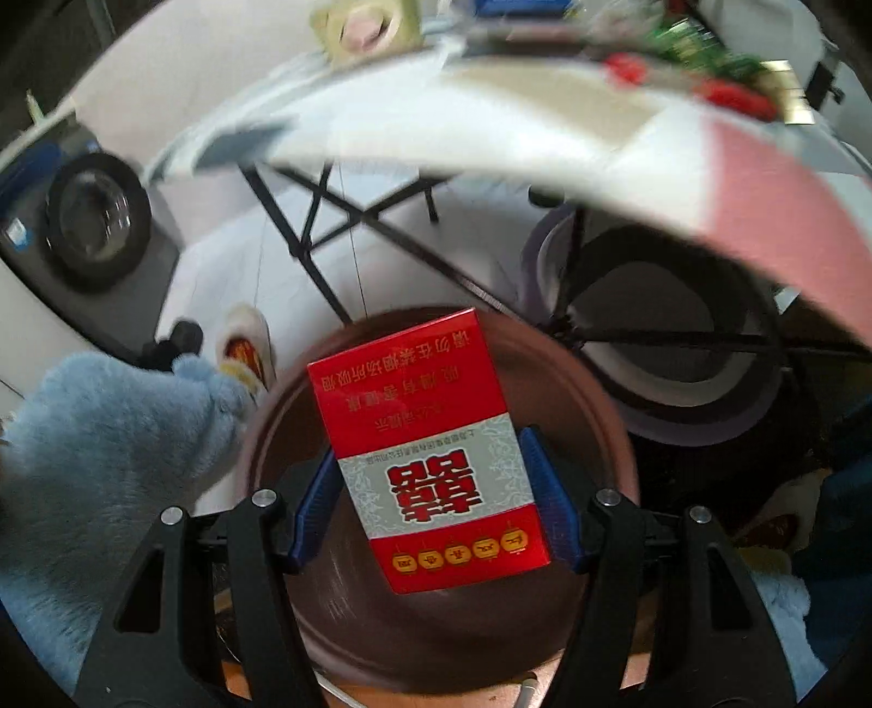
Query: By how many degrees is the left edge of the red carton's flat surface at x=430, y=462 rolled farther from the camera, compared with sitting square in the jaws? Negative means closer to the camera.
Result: 7
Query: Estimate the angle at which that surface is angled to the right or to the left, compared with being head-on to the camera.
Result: 9 degrees left
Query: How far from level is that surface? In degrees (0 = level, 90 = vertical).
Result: 26 degrees
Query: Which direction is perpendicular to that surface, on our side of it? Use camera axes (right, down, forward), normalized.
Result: x=-0.13, y=-0.03, z=-0.99
